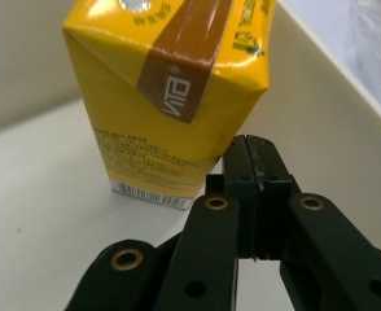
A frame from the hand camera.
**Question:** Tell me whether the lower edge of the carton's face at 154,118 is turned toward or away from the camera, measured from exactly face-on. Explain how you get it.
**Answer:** Normal (right, down, forward): (-0.22, 0.88, -0.42)
Result: Away.

